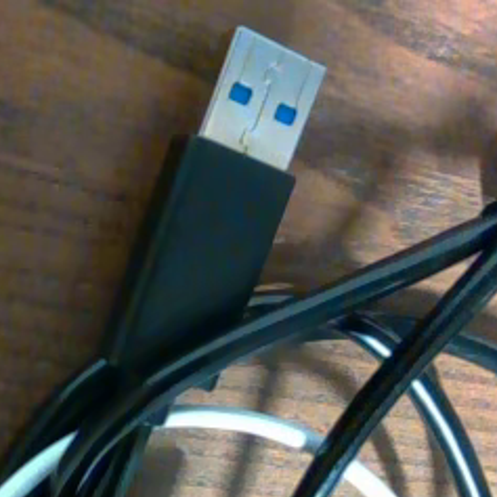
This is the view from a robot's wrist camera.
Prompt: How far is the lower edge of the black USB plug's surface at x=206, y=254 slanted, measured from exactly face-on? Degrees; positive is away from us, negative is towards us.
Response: 8

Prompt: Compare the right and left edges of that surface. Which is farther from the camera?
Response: the right edge

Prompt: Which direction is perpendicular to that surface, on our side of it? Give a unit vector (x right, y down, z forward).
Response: [0.43, 0.12, -0.89]

